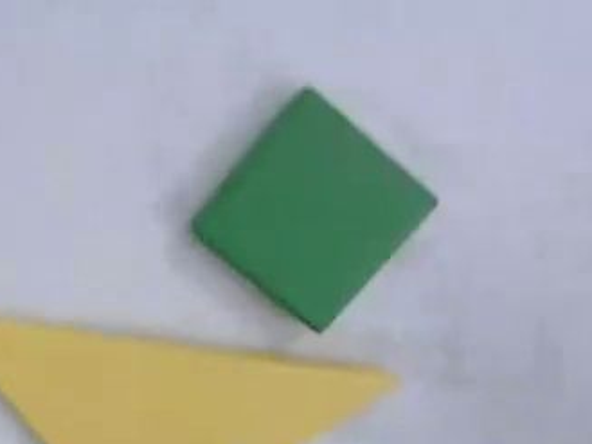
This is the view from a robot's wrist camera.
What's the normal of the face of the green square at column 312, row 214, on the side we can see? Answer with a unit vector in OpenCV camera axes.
[0.22, 0.12, -0.97]
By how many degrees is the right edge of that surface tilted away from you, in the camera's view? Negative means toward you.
14
